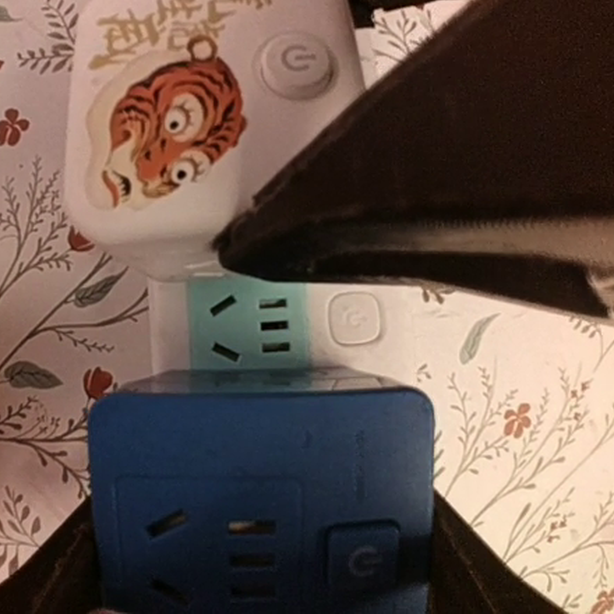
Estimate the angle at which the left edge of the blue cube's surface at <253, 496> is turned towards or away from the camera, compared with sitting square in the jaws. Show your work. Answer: Normal (right, down, forward): (0.10, -0.07, -0.99)
Line between the fingertips: (1.00, -0.01, 0.09)
Result: Towards by 1 deg.
